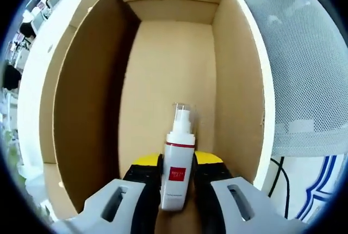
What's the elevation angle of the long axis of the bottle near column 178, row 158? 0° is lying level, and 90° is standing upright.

11°

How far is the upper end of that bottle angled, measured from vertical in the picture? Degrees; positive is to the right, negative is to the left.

7

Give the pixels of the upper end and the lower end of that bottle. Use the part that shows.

column 184, row 104 and column 171, row 211

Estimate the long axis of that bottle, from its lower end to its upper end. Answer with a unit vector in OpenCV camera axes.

(0.12, -0.97, 0.20)

